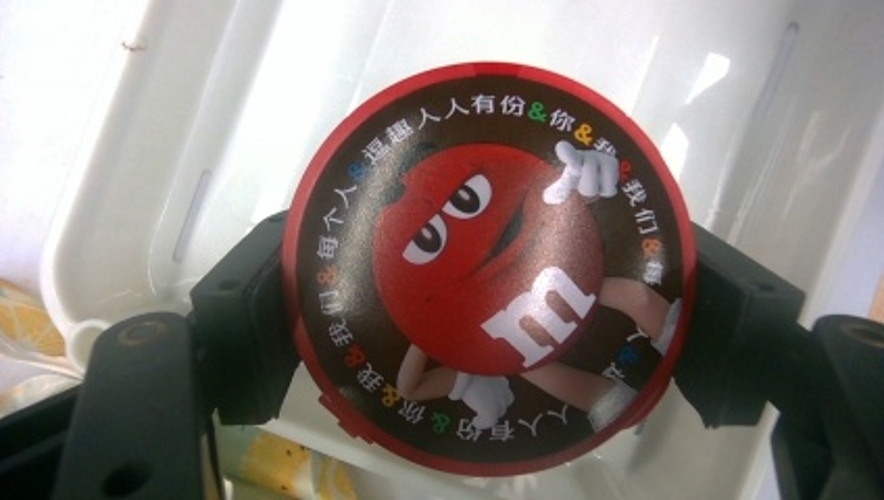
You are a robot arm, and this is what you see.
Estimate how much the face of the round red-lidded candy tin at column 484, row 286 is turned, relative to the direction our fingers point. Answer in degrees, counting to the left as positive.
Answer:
1
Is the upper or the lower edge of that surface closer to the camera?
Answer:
the upper edge
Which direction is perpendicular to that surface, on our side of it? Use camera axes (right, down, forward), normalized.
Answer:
[-0.01, 0.08, -1.00]
